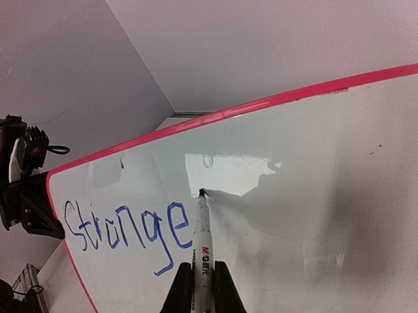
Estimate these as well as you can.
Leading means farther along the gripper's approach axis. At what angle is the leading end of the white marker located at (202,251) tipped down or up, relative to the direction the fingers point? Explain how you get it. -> Ends: upper (202,189); lower (203,312)
Axis, lower to upper (right, down, forward): x=-0.03, y=-0.33, z=0.94
Fingers: x=-0.02, y=-0.44, z=0.90
Result: down by 7 degrees
